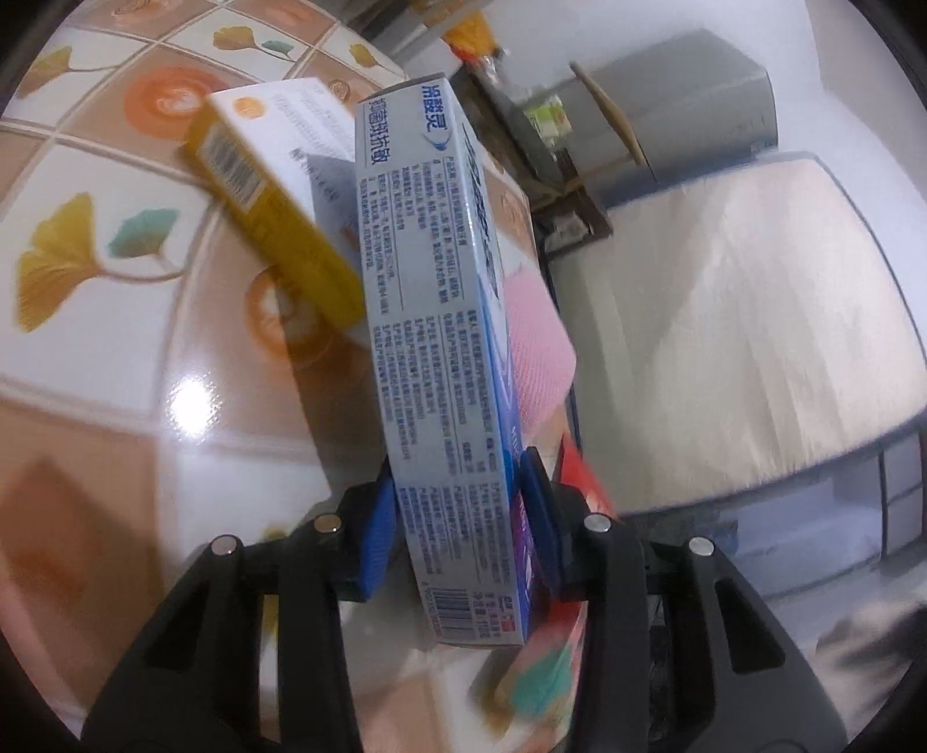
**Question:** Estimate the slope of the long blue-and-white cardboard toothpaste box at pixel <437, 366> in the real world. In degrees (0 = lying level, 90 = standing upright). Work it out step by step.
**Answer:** Ends: upper <409, 77>; lower <478, 653>
Axis, lower to upper (right, down, forward): (-0.12, -0.99, -0.08)
Up: (0.75, -0.29, -0.59)
Result: 14°

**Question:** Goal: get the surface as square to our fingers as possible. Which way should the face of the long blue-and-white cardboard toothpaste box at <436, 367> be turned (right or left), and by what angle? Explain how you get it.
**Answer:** Normal (right, down, forward): (-0.19, 0.10, -0.98)
Fingers: (-0.01, -0.28, 0.96)
Result: turn it right by 11°

